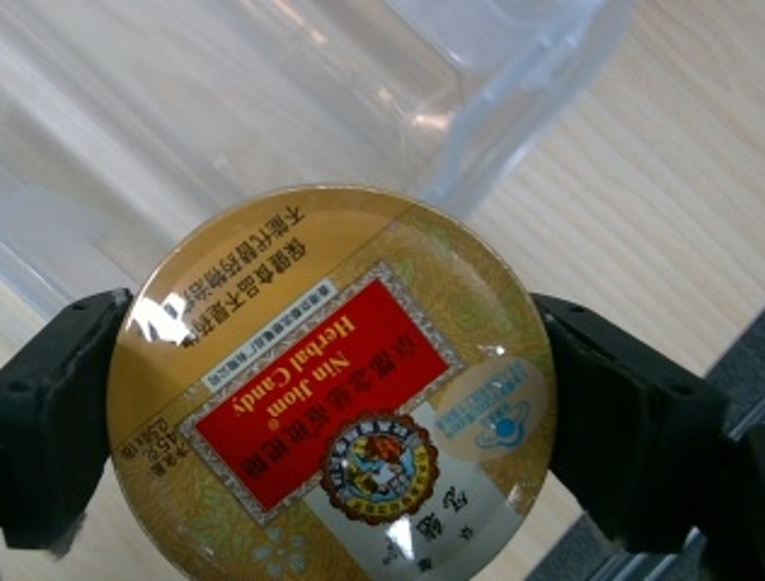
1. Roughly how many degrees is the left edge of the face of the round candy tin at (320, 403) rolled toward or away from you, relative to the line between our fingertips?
0 degrees
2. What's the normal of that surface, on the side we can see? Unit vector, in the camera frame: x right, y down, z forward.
(0.20, 0.06, -0.98)
